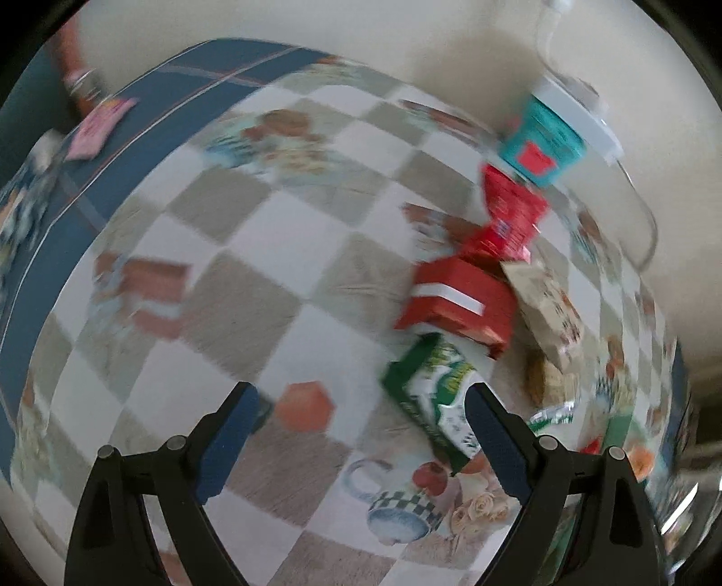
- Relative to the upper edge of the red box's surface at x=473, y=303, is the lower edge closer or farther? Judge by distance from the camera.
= Closer.
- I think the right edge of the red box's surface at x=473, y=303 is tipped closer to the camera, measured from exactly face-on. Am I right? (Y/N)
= N
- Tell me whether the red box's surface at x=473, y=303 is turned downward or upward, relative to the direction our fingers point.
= Upward.
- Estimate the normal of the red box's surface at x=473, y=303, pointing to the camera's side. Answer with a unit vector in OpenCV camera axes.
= (0.25, -0.26, -0.93)
